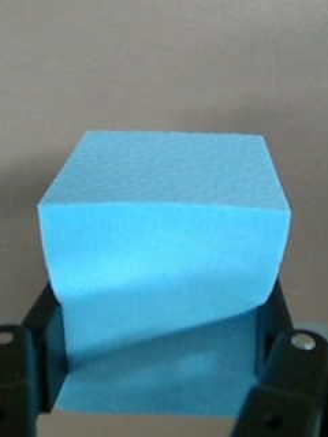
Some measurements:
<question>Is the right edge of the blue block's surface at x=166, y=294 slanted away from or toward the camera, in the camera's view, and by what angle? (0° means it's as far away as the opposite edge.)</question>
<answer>4° toward.</answer>
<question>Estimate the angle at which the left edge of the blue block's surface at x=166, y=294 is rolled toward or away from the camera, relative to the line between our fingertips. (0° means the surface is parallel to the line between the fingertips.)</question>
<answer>0°.</answer>
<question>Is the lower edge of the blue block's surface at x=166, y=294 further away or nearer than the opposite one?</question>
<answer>Further away.</answer>
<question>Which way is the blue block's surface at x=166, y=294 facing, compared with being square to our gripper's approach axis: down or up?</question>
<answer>Down.</answer>
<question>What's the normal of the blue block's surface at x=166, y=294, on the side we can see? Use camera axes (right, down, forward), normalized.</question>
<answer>x=-0.06, y=0.43, z=-0.90</answer>
